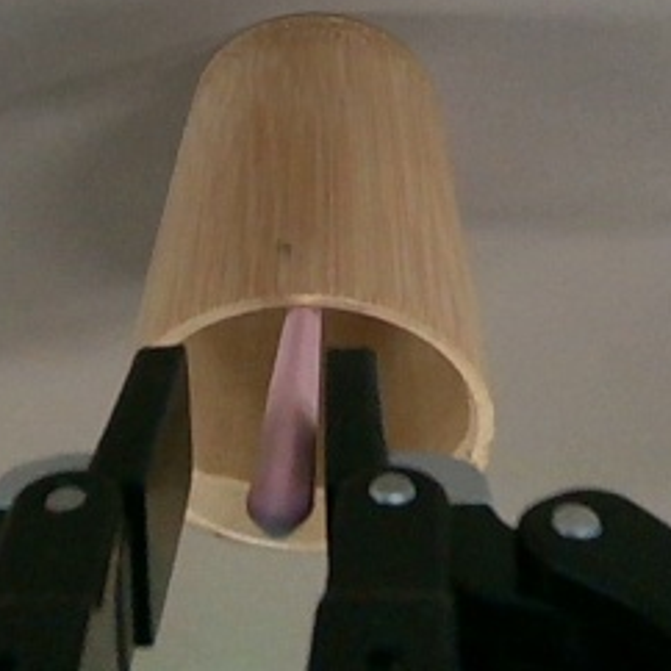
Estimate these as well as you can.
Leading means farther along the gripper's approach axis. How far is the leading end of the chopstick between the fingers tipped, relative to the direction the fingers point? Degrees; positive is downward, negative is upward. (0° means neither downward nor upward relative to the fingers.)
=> -16
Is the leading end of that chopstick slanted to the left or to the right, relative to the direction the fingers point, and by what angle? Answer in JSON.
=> {"direction": "right", "degrees": 4}
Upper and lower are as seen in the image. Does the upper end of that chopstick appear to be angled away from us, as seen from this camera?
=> Yes
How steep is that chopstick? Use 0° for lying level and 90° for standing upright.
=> 85°
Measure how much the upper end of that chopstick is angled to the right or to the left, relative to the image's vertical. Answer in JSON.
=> {"direction": "right", "degrees": 7}
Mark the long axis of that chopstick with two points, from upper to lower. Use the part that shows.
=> (304, 306) and (277, 537)
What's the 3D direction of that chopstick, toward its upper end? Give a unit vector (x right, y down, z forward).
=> [0.05, -0.63, 0.78]
